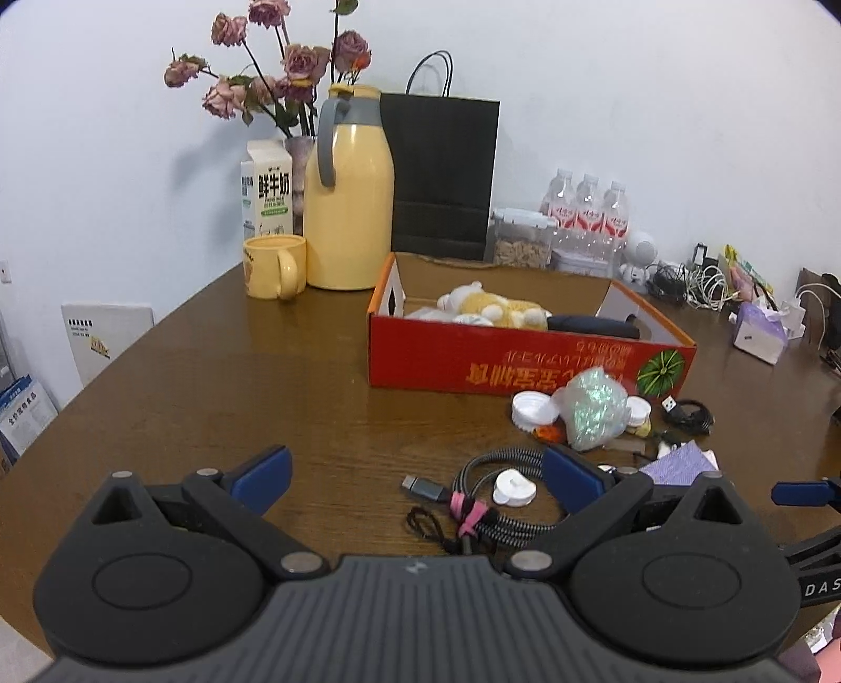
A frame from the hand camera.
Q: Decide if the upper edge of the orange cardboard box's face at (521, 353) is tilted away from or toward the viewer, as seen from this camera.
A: Toward
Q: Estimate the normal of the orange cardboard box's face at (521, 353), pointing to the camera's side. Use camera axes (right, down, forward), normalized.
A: [-0.02, 0.48, -0.88]
